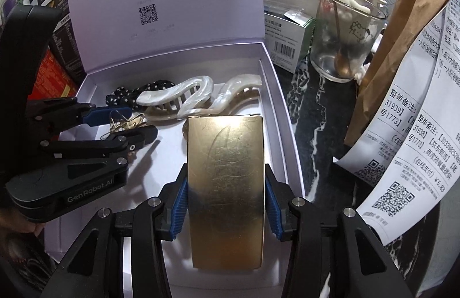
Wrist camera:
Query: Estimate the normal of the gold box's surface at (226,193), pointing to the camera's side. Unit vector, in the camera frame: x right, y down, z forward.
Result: (-0.05, -0.18, -0.98)
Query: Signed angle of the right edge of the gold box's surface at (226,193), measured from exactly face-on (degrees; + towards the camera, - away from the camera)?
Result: 4
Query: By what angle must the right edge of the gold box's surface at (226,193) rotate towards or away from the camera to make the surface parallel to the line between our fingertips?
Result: turn it 4° away from the camera
